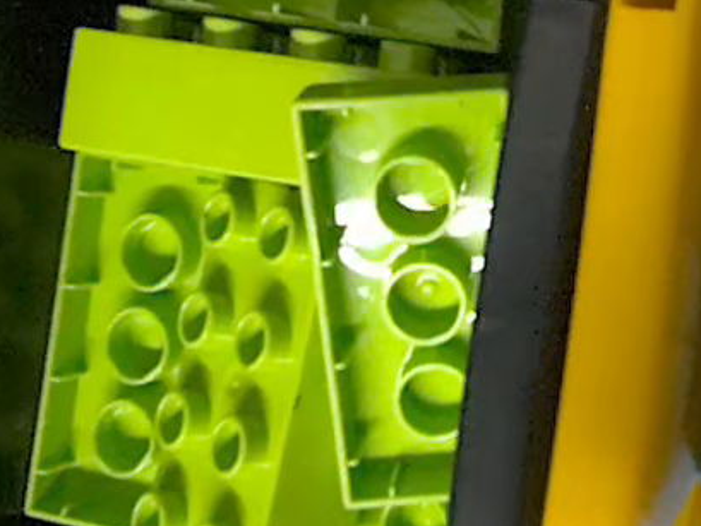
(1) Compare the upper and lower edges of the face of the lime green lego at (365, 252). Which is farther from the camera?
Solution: Lower.
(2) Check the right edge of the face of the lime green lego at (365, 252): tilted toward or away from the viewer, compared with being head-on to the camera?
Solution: Toward.
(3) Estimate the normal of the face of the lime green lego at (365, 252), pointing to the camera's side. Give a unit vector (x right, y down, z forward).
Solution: (-0.22, 0.15, -0.96)
